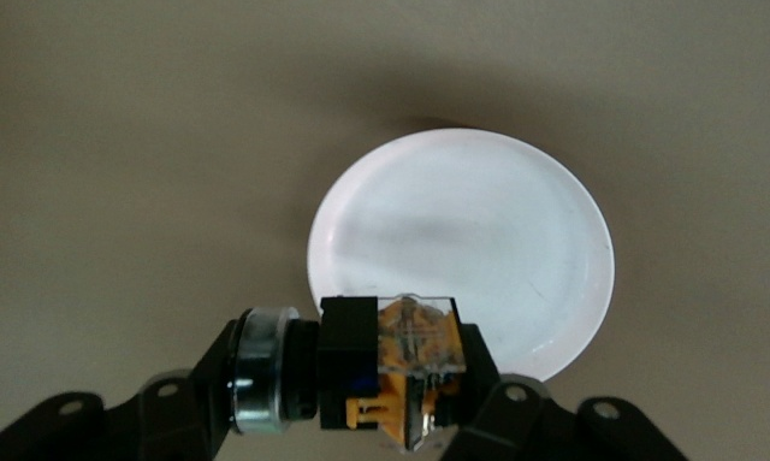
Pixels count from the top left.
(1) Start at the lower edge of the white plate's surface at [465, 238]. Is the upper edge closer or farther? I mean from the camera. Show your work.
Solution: Normal (right, down, forward): x=-0.16, y=0.40, z=-0.90
Result: Closer.
